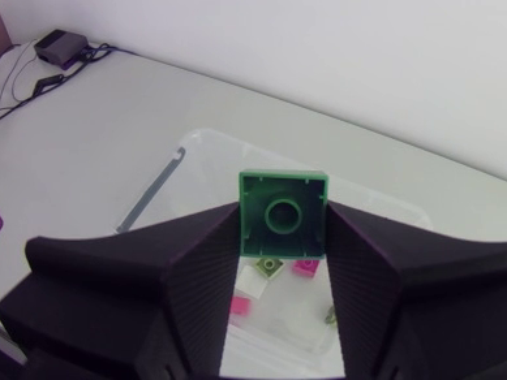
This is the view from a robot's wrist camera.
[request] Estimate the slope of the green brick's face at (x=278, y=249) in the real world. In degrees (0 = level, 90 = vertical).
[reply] 41 degrees
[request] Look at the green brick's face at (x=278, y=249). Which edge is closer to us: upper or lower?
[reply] The upper edge
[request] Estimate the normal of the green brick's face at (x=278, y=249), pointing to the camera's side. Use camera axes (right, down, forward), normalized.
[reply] (-0.11, 0.17, -0.98)
